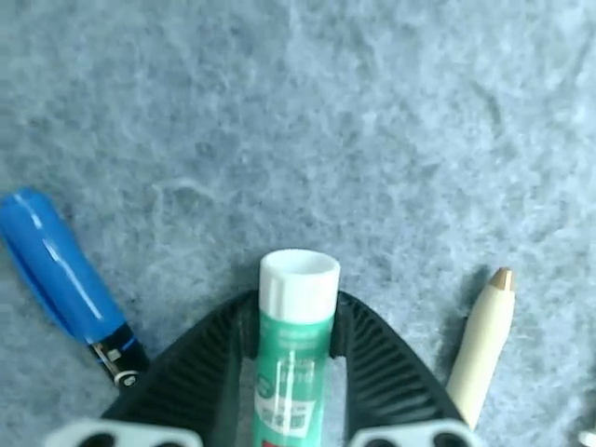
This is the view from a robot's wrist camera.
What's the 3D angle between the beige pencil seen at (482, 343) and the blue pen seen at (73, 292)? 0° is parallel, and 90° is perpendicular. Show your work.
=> Ends: lower (455, 420); upper (509, 268)
Axis, upper to lower (right, down, forward): x=-0.19, y=0.95, z=0.26
Other ends: upper (5, 196); lower (137, 381)
Other axis, lower to upper: x=-0.45, y=-0.86, z=-0.25
Result: 38 degrees
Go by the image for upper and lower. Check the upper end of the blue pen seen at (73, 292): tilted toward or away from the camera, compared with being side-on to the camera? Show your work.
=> Ends: upper (5, 196); lower (137, 381)
Axis, lower to upper (right, down, forward): x=-0.45, y=-0.86, z=-0.25
Result: Toward the camera
